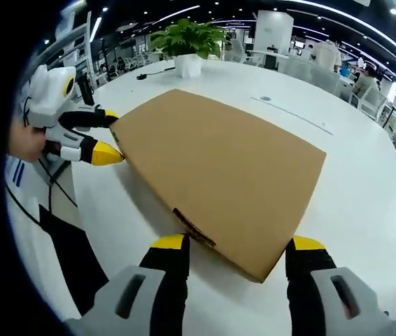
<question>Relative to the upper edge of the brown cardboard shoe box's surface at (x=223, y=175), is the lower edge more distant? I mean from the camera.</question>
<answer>No</answer>
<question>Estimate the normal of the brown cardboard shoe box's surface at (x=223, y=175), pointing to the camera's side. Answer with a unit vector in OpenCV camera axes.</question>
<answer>(-0.15, -0.62, -0.77)</answer>
